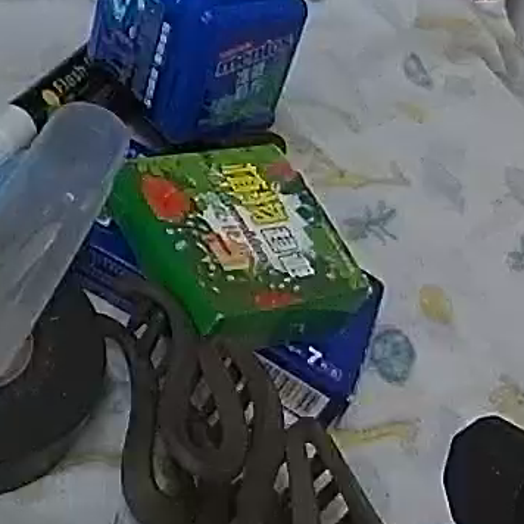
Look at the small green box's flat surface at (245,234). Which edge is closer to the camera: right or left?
left

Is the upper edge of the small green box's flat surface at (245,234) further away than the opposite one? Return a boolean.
true

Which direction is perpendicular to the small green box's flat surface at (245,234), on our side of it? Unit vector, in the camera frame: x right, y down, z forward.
(0.40, -0.65, -0.64)

